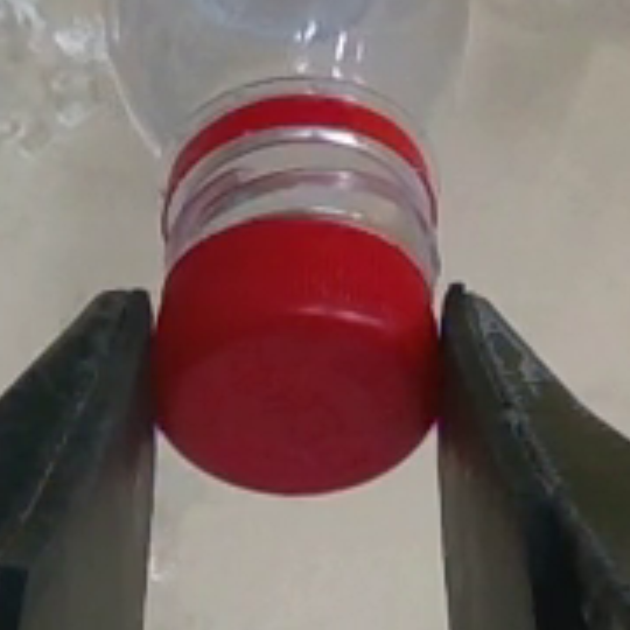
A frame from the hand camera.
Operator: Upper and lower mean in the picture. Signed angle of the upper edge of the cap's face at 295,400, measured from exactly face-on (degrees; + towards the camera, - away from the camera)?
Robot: 48
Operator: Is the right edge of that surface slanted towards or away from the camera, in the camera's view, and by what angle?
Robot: 3° away
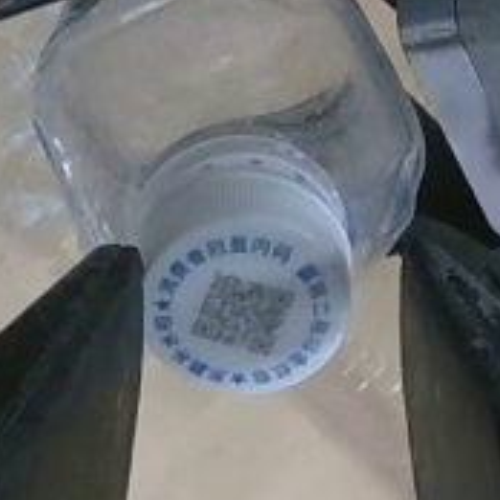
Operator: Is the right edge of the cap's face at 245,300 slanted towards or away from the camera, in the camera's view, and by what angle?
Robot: 3° away
